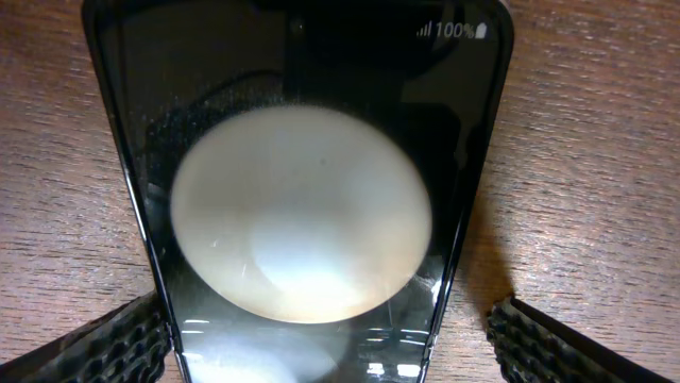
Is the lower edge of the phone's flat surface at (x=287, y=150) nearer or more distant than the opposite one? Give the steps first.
Normal (right, down, forward): [-0.01, 0.34, -0.94]
Result: More distant

